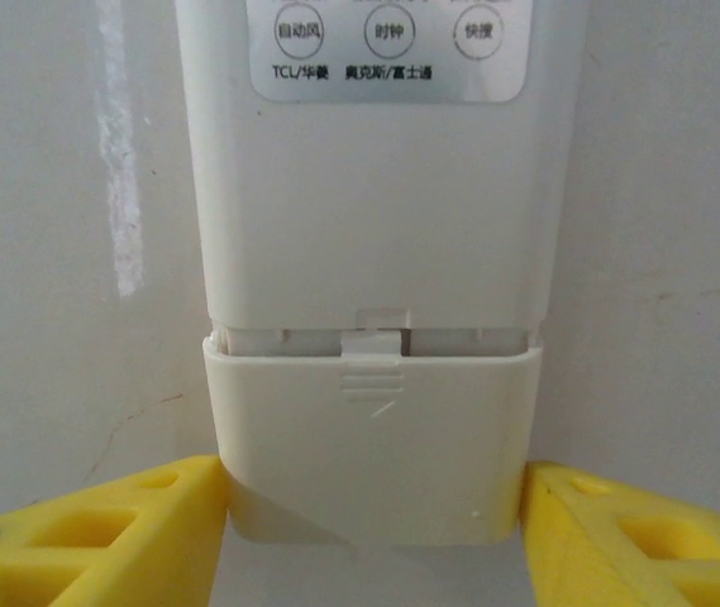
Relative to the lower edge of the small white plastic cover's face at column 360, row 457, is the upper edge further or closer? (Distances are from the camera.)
Closer

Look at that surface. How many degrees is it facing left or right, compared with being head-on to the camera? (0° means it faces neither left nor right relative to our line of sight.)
2° left

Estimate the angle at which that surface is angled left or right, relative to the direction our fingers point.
0°

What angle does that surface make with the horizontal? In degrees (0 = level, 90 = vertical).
3°

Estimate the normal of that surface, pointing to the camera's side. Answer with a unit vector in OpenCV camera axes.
[-0.02, 0.33, -0.94]

